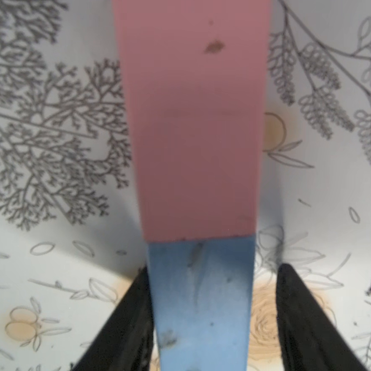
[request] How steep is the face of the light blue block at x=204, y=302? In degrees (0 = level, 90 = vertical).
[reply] 0°
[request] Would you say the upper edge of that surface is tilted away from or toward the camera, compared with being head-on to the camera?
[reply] toward
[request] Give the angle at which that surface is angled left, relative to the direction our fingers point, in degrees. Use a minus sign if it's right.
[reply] -5
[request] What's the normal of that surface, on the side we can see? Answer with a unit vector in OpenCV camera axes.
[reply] x=0.01, y=0.58, z=-0.81
